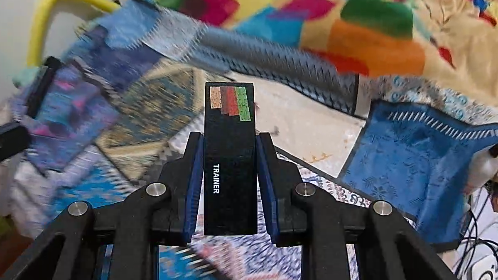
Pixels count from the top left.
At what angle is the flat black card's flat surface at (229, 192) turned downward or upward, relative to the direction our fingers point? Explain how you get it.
Normal (right, down, forward): (0.14, -0.15, -0.98)
Fingers: (-0.09, -0.48, 0.87)
Result: 37° up.
